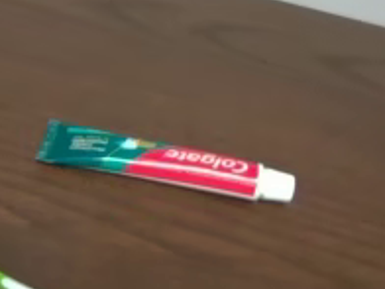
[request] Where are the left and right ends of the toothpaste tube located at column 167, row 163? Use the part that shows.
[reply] column 41, row 139 and column 294, row 187
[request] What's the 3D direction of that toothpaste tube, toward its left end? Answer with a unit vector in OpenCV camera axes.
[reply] (-0.98, -0.19, -0.09)
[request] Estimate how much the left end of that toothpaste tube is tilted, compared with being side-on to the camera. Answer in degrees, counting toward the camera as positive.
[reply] 4
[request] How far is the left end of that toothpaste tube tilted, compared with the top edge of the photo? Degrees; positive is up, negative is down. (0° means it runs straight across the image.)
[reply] 11
